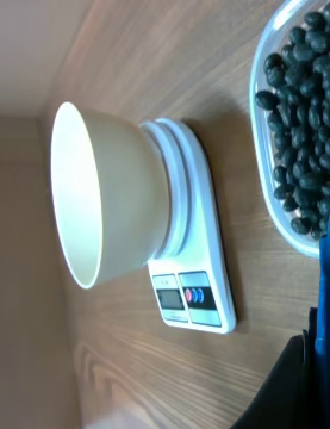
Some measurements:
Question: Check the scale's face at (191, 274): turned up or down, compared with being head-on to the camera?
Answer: Down.

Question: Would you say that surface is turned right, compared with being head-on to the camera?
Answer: No.

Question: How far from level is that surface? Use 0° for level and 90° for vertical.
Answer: 7 degrees.

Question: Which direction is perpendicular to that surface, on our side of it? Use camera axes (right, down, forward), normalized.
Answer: (-0.90, 0.21, -0.38)

